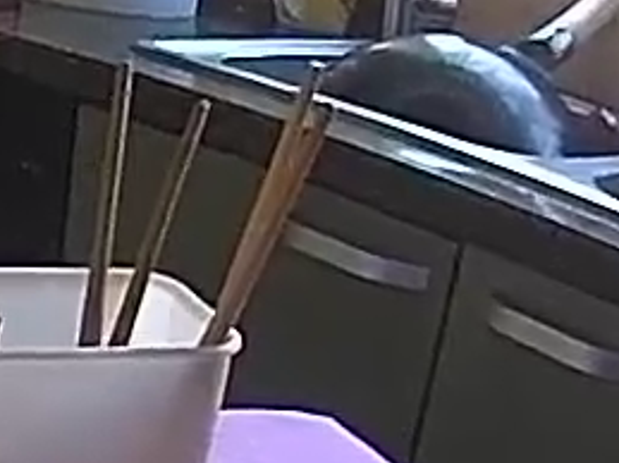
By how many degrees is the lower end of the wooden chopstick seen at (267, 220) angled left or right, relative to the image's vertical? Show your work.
Ends: lower (212, 344); upper (320, 97)
Result: 23° left

